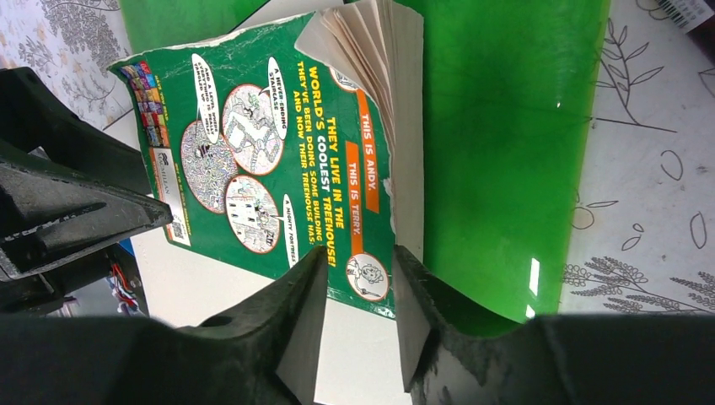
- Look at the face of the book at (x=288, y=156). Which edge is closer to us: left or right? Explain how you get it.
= Normal (right, down, forward): (-0.57, 0.28, -0.77)
Result: right
